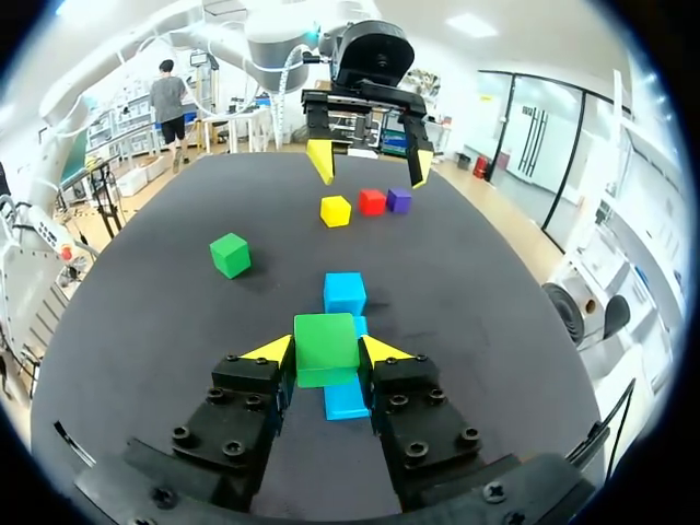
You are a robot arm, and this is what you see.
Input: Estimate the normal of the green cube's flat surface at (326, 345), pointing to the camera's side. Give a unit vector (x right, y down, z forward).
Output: x=0.12, y=-0.72, z=-0.68
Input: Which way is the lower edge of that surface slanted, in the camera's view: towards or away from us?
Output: Towards us.
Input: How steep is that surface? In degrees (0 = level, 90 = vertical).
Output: 3 degrees.
